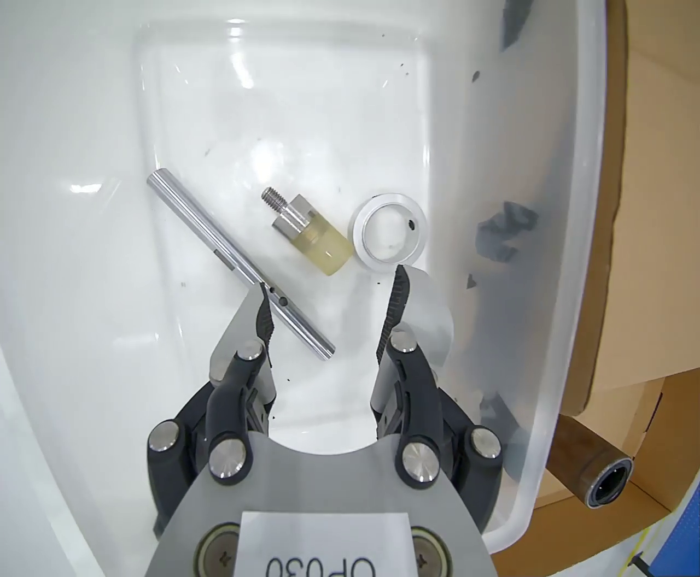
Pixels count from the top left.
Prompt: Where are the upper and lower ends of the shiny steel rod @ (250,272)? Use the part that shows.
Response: (152,172) and (331,355)

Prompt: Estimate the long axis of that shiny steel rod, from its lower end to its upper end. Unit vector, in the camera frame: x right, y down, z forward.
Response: (-0.63, -0.72, -0.28)

